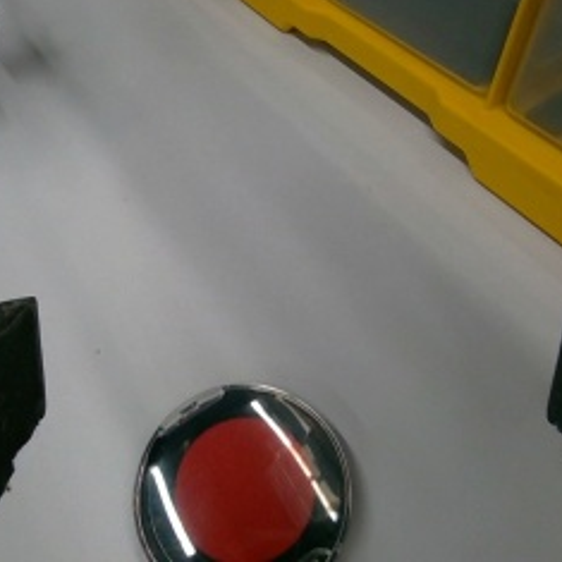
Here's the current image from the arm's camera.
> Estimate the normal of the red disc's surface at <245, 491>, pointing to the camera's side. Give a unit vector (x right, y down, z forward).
[-0.02, -0.53, -0.85]
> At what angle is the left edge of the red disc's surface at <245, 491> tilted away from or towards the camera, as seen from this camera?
5 degrees away
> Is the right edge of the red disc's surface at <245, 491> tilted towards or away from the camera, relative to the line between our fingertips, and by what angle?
5 degrees towards
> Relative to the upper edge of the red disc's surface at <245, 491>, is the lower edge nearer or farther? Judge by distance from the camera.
nearer
